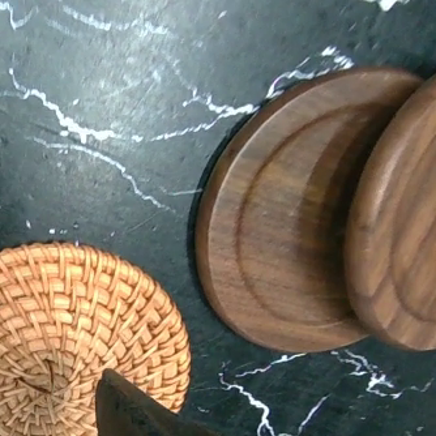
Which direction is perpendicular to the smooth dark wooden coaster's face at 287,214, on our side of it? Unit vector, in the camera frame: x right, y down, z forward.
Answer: (0.48, 0.20, -0.86)
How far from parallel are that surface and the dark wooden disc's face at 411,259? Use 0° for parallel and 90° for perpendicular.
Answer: 16°
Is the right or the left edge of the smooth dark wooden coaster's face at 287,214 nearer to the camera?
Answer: left
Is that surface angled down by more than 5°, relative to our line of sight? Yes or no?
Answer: yes
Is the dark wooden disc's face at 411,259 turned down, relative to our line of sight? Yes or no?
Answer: yes
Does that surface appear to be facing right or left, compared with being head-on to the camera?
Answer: right
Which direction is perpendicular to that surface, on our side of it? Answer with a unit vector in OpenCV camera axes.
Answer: (0.70, 0.12, -0.70)
